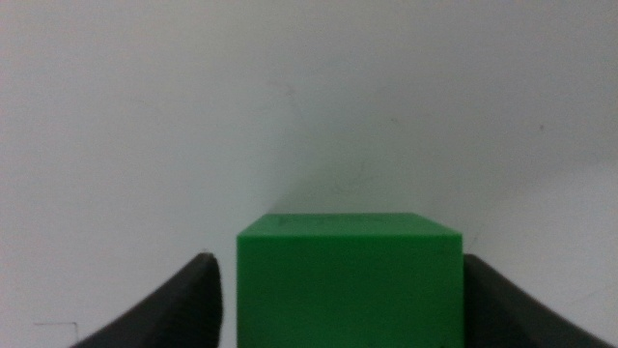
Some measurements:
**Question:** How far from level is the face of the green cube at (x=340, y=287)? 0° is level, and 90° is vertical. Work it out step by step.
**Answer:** Normal (right, down, forward): [0.03, -0.04, -1.00]
Up: [0.01, -0.05, -1.00]
Result: 2°

